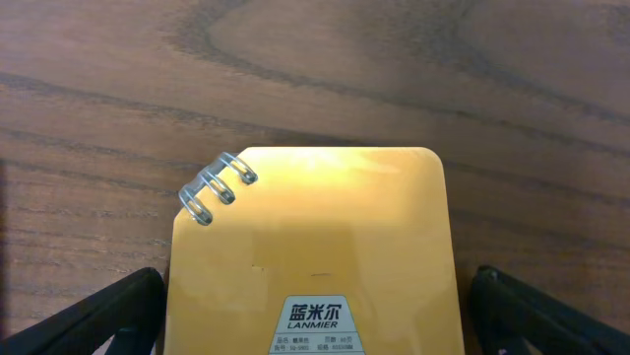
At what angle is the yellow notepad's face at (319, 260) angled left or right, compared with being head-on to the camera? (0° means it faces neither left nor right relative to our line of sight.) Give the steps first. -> Normal (right, down, forward): x=0.00, y=-0.26, z=-0.97
Result: Right by 1 deg
